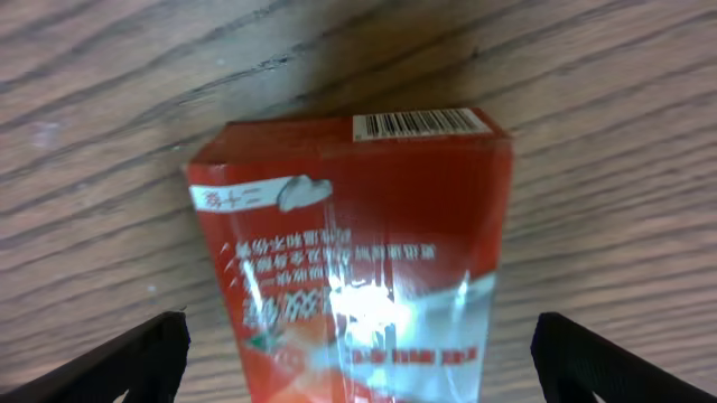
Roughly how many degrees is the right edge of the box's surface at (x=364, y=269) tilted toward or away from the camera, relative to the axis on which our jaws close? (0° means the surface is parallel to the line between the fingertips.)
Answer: 1 degree away.
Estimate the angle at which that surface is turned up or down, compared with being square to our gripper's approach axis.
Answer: 0 degrees.
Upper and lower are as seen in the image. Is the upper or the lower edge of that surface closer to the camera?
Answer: Upper.
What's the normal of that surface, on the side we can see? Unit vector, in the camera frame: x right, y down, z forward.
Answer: x=0.02, y=0.42, z=-0.91
